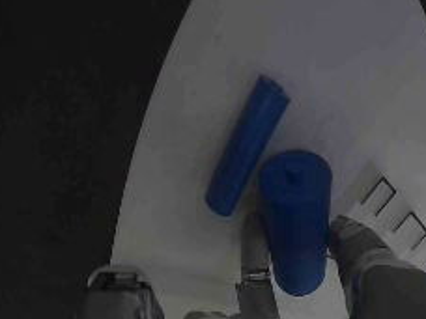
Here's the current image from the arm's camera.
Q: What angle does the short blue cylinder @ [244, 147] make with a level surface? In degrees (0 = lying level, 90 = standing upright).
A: 1°
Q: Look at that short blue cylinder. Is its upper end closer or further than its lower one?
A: Closer
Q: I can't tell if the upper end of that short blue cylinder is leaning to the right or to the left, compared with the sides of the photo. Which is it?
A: Right
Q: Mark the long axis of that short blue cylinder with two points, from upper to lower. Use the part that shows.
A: [277, 84] and [215, 211]
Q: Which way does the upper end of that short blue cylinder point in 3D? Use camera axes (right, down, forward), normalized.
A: [0.42, -0.83, -0.37]
